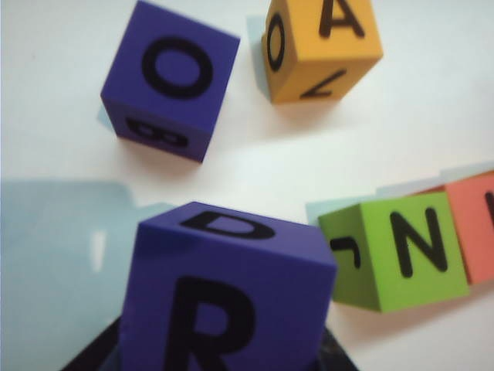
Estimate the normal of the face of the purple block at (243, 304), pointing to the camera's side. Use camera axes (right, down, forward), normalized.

x=-0.08, y=0.13, z=-0.99

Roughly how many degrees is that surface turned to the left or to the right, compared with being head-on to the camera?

6 deg left.

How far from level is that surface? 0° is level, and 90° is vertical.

25 deg.

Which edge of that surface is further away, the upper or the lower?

Lower.

